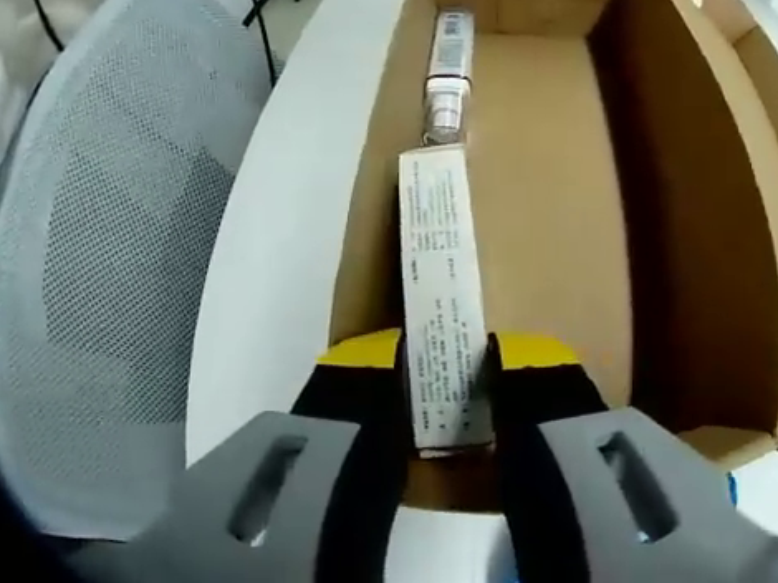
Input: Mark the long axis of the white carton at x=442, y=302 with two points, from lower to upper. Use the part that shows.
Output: x=456, y=454 and x=431, y=146
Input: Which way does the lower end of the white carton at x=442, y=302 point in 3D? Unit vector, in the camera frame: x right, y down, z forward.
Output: [0.02, 0.98, -0.20]
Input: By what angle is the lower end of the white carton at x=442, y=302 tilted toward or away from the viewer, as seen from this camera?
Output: 11° toward
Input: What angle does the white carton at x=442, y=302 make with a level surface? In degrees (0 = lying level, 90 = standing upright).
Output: 0°
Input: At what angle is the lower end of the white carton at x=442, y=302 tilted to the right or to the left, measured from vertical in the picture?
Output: 5° right
